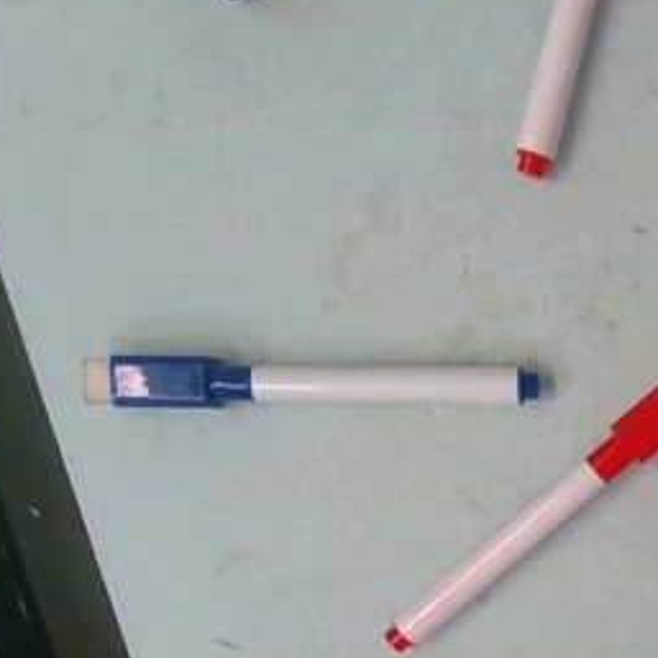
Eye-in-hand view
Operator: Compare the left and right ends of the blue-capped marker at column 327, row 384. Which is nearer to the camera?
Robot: Right
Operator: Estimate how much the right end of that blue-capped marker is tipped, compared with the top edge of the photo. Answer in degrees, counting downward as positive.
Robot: 0
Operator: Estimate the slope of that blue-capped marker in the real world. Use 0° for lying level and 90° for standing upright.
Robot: 2 degrees
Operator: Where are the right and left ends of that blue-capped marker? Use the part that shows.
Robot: column 541, row 386 and column 84, row 382
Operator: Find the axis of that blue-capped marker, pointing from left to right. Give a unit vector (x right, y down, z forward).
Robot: [0.97, -0.02, -0.23]
